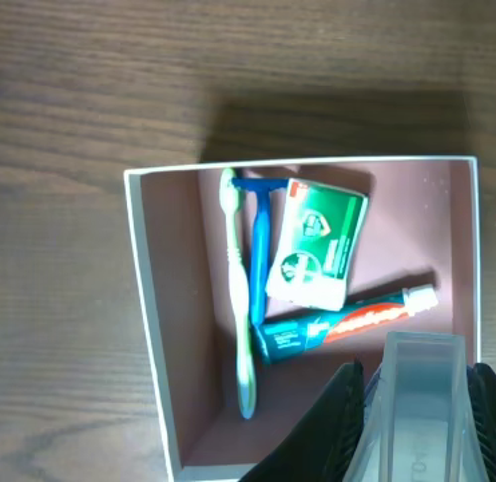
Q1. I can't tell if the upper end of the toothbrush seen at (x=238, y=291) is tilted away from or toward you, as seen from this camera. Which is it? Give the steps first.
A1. Ends: upper (x=226, y=169); lower (x=251, y=418)
Axis, lower to upper (right, down, forward): x=-0.08, y=-0.98, z=-0.18
Result: toward

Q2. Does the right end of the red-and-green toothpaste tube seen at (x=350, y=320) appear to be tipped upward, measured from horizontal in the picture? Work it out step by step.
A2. Ends: right (x=435, y=293); left (x=258, y=348)
Result: yep

